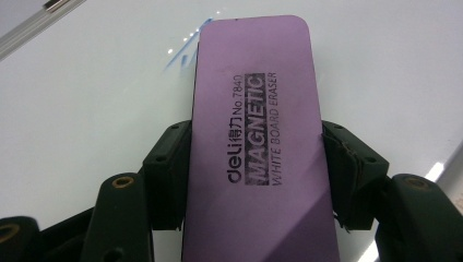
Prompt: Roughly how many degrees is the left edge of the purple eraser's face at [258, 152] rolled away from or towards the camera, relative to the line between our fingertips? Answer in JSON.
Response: {"direction": "away", "degrees": 4}

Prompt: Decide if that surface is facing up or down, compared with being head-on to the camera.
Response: up

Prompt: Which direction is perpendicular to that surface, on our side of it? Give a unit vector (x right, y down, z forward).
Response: (-0.08, -0.34, -0.94)

